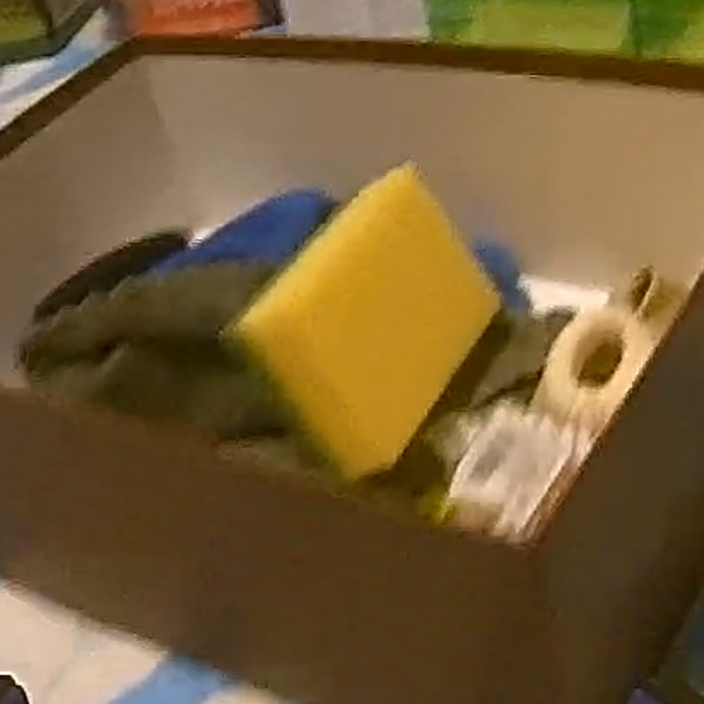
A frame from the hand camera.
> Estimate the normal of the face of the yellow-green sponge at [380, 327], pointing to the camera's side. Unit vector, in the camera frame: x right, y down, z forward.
[0.65, -0.25, -0.72]
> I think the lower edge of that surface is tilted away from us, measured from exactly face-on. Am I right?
no
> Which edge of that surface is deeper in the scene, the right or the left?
the right edge
